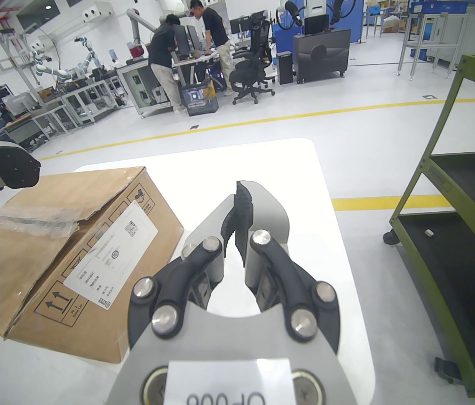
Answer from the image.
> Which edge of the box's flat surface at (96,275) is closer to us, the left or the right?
the left edge
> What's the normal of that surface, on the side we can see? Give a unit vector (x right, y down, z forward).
(0.94, 0.01, -0.34)
